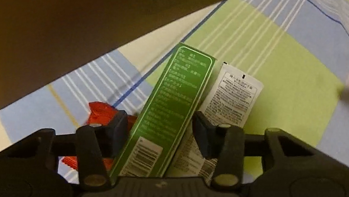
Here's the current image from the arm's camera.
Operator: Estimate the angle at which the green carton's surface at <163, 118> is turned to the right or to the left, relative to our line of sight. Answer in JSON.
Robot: {"direction": "right", "degrees": 1}
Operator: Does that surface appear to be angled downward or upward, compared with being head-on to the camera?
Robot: Up.
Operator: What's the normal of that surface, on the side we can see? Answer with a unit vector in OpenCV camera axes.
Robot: x=0.06, y=-0.25, z=-0.96
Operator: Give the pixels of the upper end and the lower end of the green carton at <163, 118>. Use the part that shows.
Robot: <197, 49> and <128, 186>
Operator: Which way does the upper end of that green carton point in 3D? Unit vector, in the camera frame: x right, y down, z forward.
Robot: x=0.42, y=-0.87, z=0.25
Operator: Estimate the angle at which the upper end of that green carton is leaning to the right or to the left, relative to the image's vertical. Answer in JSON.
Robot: {"direction": "right", "degrees": 27}
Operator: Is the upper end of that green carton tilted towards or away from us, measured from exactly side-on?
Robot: Away.
